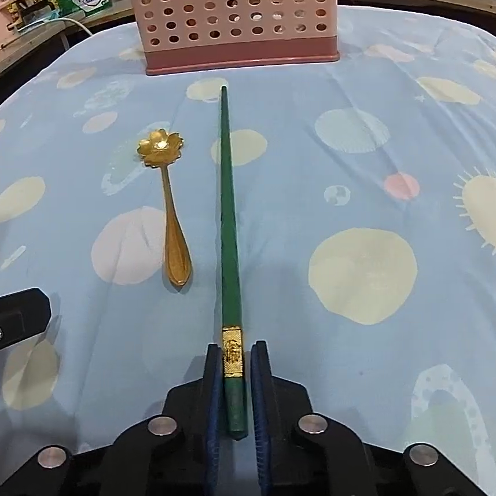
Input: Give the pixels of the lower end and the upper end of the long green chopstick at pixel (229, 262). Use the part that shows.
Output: (236, 439) and (223, 86)
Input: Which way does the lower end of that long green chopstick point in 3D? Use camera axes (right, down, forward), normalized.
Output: (0.06, 0.76, -0.65)
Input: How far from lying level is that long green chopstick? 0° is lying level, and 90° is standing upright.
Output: 1°.
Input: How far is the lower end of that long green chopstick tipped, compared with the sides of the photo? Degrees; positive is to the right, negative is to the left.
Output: 2
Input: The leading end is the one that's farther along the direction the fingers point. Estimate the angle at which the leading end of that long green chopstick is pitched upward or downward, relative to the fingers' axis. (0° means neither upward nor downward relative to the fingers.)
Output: 38° up.
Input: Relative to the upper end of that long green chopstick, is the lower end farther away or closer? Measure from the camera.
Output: Closer.
